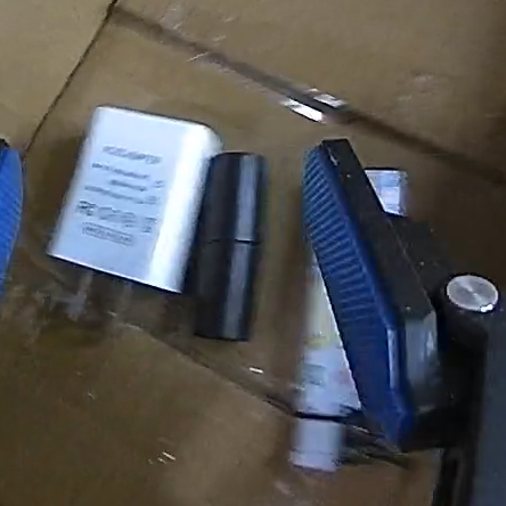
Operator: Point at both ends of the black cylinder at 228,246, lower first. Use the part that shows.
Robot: 215,341 and 240,151
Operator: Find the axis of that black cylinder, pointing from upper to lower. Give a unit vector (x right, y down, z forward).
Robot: x=-0.12, y=0.99, z=0.00
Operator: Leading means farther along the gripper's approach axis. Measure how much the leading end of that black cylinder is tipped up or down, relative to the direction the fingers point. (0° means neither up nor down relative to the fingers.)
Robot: 53° up.
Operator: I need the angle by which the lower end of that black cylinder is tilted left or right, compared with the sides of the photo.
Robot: 8° left.
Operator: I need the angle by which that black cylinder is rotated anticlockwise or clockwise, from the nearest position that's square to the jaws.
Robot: 10° clockwise.
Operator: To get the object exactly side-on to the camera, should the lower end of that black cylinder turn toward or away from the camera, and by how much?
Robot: 0°.
